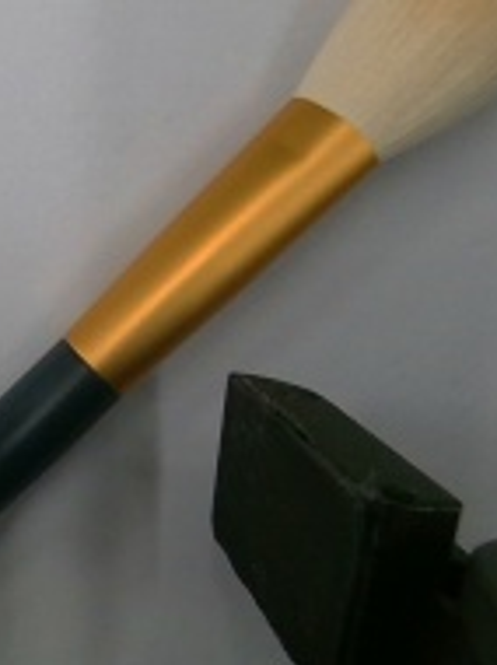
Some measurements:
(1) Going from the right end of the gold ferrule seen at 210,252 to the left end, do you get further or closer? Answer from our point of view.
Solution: Closer
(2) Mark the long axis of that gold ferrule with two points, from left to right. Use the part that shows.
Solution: 92,366 and 346,119
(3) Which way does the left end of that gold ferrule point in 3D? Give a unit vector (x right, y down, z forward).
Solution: x=-0.71, y=0.70, z=-0.13
